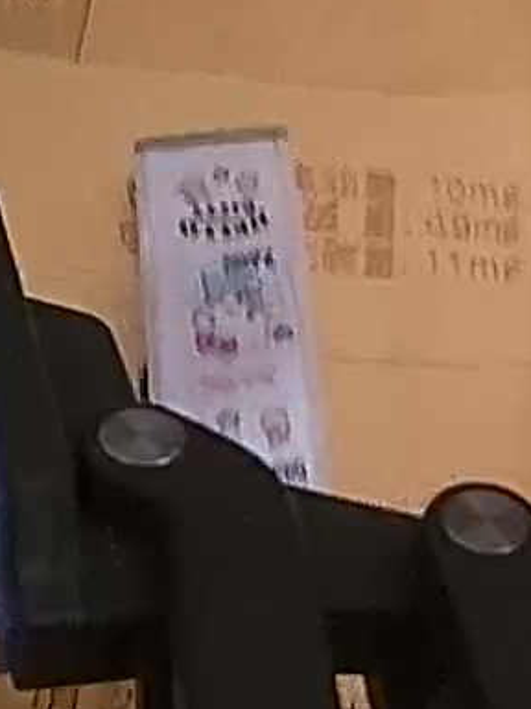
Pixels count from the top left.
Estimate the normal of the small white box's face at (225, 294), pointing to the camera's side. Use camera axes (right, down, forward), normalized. [0.08, -0.29, -0.95]
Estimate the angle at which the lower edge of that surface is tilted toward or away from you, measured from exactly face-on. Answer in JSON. {"direction": "toward", "degrees": 20}
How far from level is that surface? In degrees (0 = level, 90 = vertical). 4 degrees.
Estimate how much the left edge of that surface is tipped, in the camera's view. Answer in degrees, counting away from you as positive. -3
